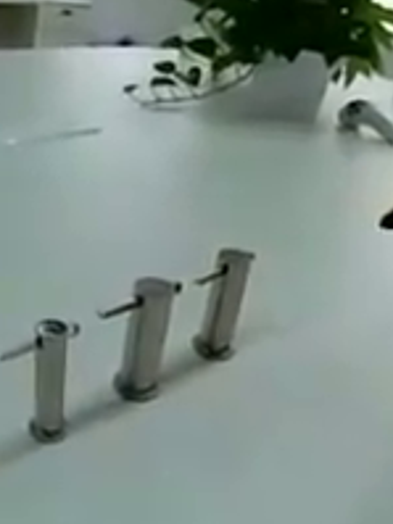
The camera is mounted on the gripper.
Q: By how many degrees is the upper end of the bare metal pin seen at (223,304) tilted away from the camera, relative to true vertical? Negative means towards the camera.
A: 6
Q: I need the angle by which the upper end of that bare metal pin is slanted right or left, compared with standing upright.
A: 2° left.
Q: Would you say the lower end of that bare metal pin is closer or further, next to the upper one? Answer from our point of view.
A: Further.
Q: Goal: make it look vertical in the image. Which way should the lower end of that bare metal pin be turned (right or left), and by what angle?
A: Turn it 12° right.
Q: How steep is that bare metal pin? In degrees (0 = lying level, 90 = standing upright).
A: 84°.
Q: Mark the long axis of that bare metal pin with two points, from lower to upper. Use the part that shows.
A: (211,360) and (235,249)
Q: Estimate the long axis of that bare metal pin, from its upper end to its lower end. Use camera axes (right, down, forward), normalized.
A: (-0.17, 0.91, 0.38)
